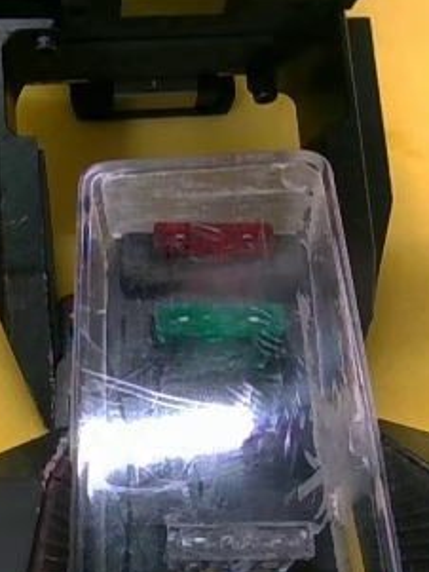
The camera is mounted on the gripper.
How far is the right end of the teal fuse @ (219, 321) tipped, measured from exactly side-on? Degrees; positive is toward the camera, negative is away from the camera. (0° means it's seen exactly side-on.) 1
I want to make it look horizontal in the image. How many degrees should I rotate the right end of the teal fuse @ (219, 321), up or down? 0°
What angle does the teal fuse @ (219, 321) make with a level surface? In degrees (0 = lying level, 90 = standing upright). 6°
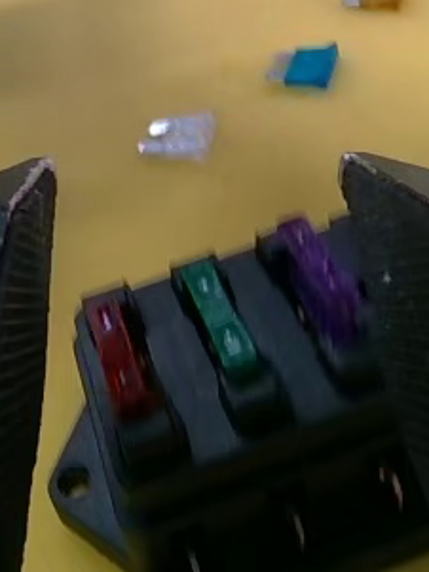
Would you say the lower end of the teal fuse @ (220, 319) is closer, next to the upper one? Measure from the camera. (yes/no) yes
